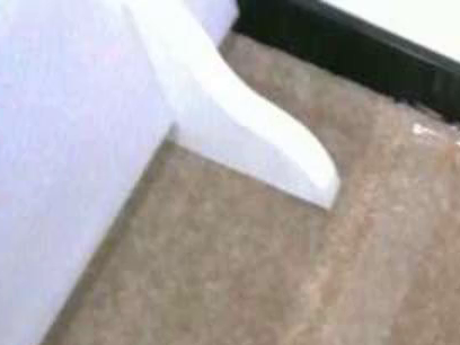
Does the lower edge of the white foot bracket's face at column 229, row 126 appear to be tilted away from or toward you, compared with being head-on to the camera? Away.
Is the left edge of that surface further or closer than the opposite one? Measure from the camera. Further.
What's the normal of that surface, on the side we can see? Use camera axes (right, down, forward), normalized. [-0.51, 0.67, -0.53]
